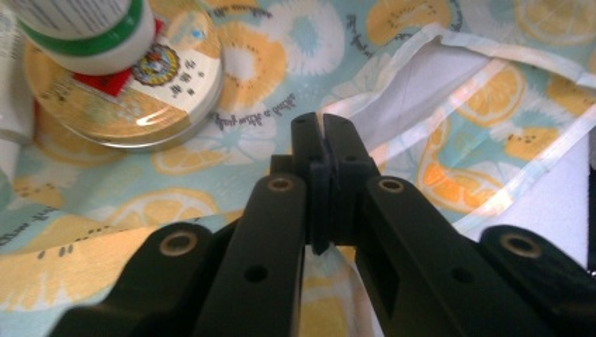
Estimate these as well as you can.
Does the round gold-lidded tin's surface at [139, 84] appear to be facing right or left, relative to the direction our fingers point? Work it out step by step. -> Normal (right, down, forward): [0.16, -0.21, -0.96]
Fingers: [0.00, -0.30, 0.95]
Result: Right.
